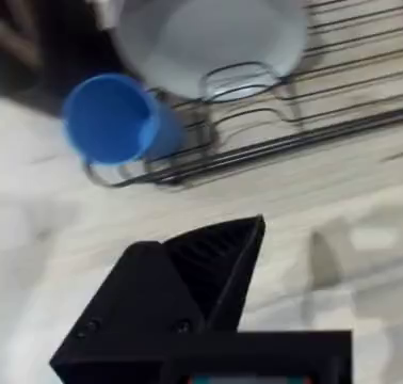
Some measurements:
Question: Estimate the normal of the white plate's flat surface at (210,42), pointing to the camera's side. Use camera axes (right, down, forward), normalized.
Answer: x=0.08, y=0.85, z=-0.52

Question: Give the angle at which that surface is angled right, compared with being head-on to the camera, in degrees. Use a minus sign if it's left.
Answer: 4

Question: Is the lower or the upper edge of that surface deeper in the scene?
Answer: lower

